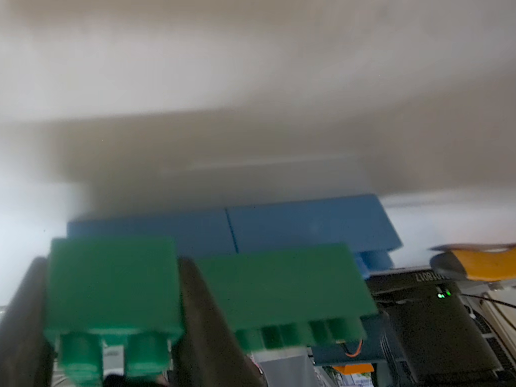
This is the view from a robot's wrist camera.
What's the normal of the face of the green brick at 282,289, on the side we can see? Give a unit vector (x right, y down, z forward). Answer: x=0.34, y=-0.48, z=-0.81
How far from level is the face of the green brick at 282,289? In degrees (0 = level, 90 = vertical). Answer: 84°
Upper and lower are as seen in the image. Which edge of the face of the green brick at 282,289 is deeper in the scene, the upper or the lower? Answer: Upper
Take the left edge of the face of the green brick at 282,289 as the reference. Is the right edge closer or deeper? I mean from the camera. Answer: Deeper
